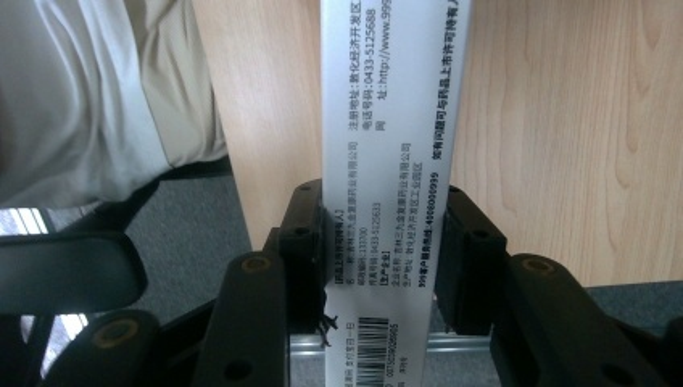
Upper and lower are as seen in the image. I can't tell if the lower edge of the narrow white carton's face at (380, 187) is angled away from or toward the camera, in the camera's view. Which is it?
away from the camera
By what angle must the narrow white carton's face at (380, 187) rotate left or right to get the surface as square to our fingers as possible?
turn it 2° right
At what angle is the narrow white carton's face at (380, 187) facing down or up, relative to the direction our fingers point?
3° down
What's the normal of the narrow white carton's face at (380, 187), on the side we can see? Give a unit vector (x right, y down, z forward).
[-0.03, 0.35, -0.94]
